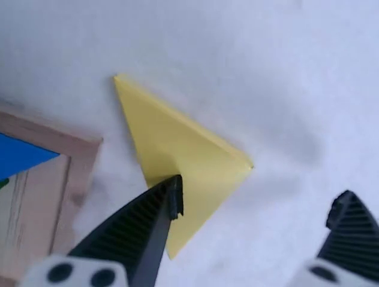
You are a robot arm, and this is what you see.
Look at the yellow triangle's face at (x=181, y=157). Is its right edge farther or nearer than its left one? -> Nearer
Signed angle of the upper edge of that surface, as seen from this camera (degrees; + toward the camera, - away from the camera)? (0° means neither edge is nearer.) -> 29
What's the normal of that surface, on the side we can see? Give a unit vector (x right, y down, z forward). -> [-0.10, 0.44, -0.89]
